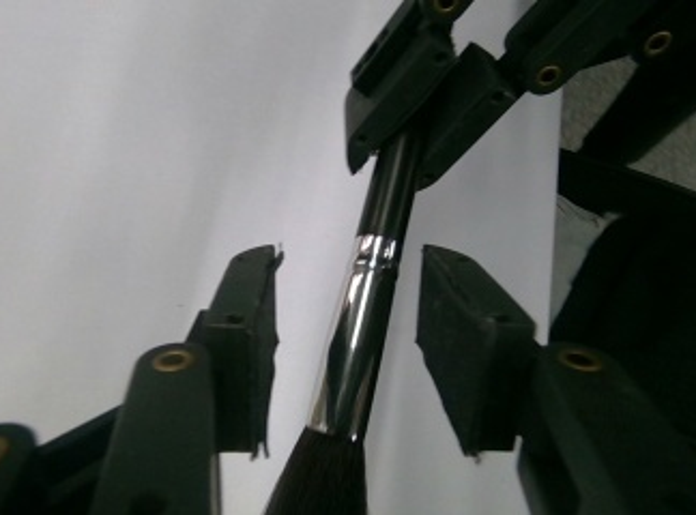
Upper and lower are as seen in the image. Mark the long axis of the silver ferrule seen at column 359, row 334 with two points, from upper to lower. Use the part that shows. column 381, row 237 and column 335, row 436
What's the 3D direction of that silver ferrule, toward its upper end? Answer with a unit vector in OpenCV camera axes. x=0.22, y=-0.92, z=0.32
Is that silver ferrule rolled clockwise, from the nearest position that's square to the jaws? yes
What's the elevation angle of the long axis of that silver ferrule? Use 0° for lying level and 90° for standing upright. 2°
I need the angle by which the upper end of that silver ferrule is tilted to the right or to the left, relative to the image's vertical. 13° to the right
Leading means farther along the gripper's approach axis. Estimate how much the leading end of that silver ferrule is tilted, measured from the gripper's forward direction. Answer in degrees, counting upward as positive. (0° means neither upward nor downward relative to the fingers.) 54
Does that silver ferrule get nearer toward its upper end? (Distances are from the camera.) no
